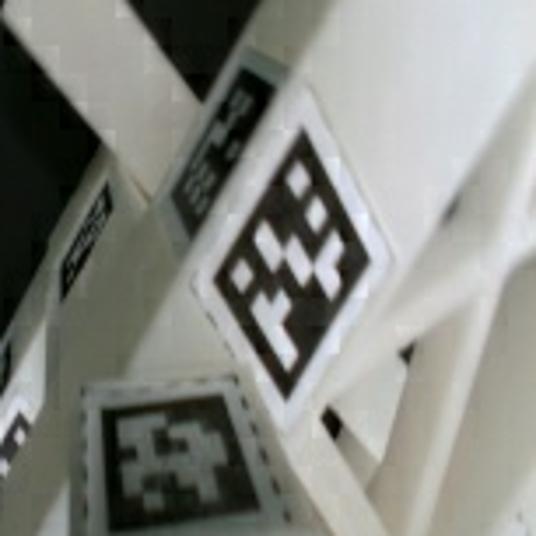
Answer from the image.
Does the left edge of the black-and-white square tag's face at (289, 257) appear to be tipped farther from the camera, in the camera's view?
no
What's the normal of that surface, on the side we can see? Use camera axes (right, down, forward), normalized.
x=0.32, y=0.28, z=-0.90
